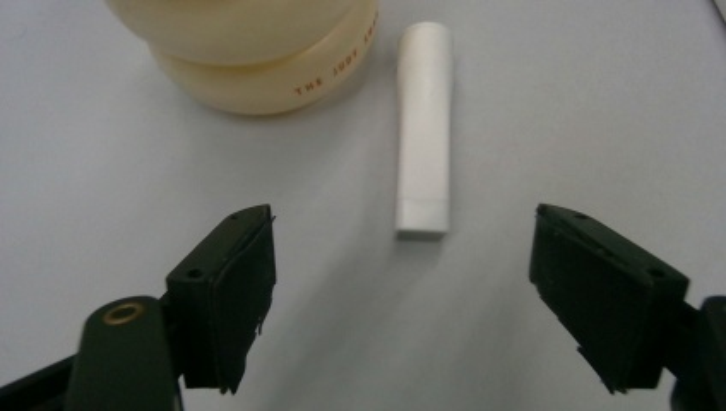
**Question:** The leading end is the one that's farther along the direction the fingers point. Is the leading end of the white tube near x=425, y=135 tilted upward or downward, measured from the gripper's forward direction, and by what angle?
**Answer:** 56° up

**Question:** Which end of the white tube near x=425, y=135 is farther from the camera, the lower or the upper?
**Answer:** Upper

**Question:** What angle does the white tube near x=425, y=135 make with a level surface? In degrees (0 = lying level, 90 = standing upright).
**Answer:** 2°

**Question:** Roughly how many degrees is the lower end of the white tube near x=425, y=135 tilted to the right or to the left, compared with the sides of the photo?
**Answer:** 0°

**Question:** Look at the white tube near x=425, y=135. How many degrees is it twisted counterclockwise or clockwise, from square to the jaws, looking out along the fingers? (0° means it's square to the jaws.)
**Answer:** 3° CW

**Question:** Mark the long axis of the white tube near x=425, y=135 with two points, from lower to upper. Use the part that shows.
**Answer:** x=425, y=238 and x=424, y=22

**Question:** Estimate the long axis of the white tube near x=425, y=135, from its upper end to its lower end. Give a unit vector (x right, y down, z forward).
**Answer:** (-0.05, 0.96, -0.27)

